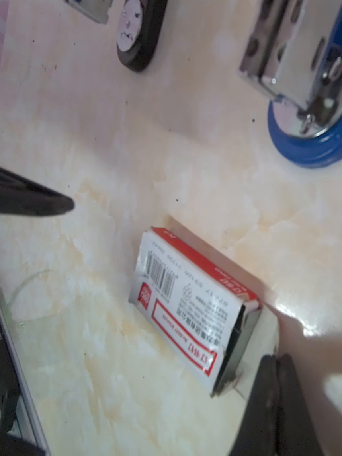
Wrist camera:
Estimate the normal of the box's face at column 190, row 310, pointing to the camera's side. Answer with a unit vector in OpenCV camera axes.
[-0.82, 0.00, -0.57]
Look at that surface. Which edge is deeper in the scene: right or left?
Left.
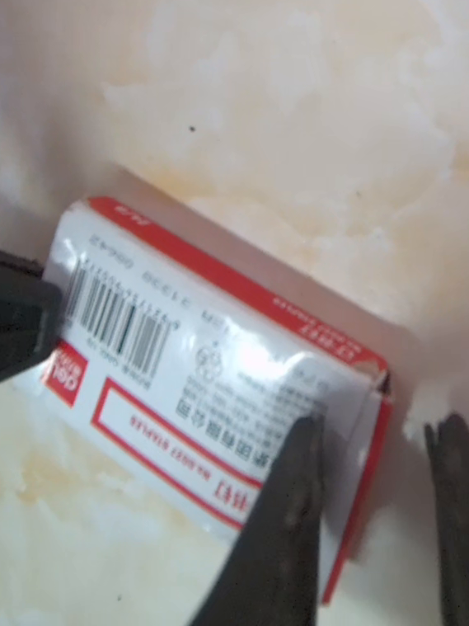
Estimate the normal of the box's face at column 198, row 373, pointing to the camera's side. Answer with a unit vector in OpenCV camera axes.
[-0.51, 0.25, -0.82]
